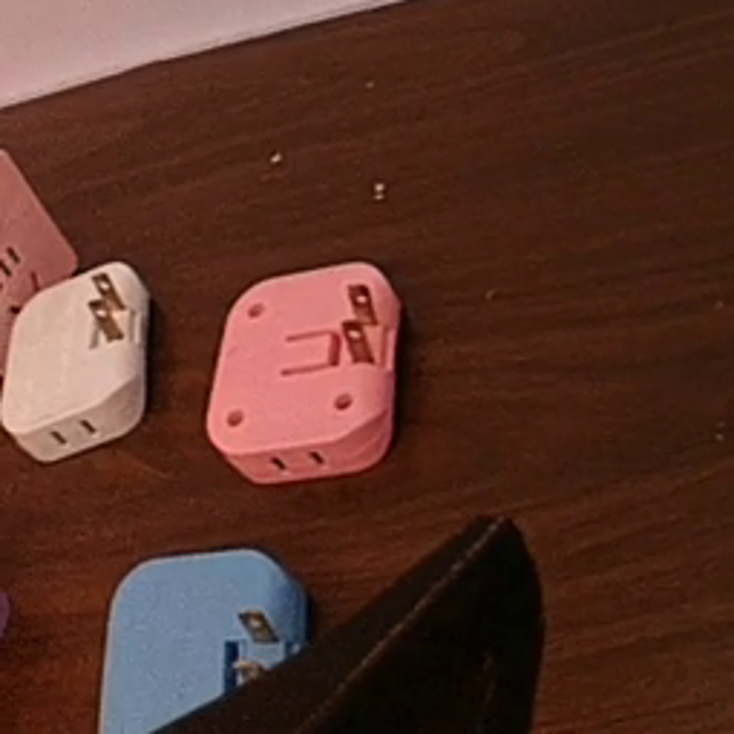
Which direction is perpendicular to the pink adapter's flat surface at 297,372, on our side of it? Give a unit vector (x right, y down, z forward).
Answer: [-0.40, -0.58, -0.71]
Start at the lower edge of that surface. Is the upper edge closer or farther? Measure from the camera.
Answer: farther
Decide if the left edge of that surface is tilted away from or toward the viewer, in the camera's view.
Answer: away from the viewer
